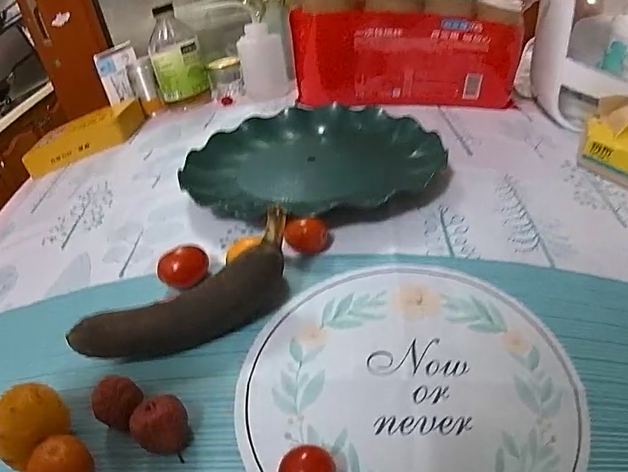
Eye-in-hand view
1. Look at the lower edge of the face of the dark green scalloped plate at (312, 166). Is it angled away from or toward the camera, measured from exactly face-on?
toward
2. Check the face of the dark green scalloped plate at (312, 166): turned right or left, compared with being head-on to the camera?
left
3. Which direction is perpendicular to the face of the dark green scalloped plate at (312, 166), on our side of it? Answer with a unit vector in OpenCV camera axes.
[-0.12, -0.78, -0.61]
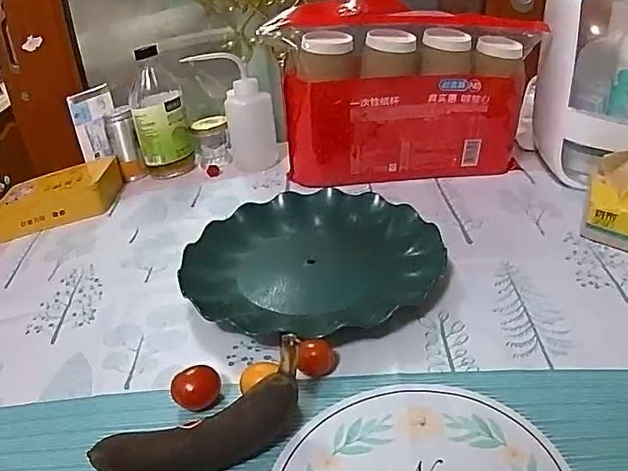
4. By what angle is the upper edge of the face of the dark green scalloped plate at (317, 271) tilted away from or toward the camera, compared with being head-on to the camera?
55° away
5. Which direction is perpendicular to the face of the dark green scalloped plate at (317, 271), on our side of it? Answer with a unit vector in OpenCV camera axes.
[-0.10, -0.85, -0.51]
